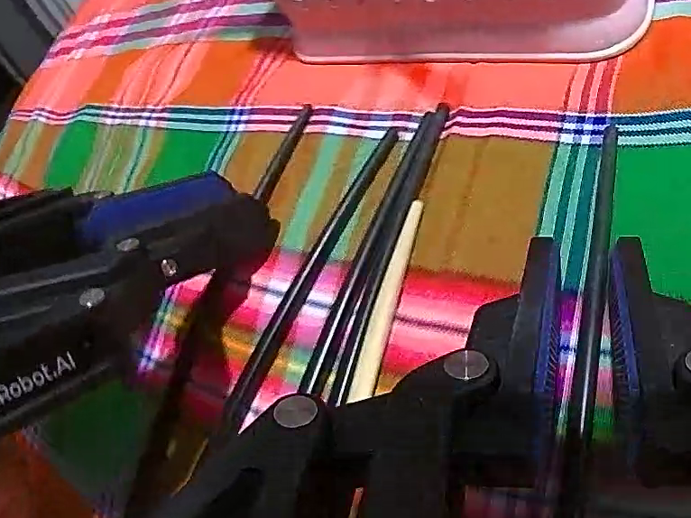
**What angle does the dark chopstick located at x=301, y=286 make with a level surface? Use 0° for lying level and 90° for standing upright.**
0 deg

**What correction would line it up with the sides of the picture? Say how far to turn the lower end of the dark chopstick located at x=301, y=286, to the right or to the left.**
Turn it to the right by 29 deg

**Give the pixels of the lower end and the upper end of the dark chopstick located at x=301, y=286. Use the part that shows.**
x=218, y=444 and x=396, y=131

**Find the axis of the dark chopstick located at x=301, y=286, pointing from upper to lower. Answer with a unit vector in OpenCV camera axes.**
x=-0.52, y=0.85, z=-0.08

